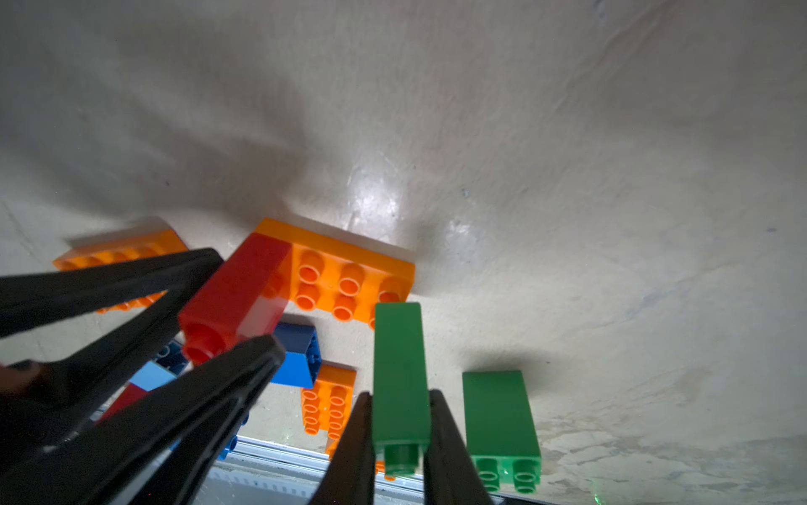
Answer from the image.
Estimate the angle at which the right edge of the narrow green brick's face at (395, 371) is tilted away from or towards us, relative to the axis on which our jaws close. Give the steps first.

Normal (right, down, forward): (0.06, -0.62, -0.79)
Line between the fingertips: (1.00, 0.01, 0.01)
Result: Away by 3 deg.

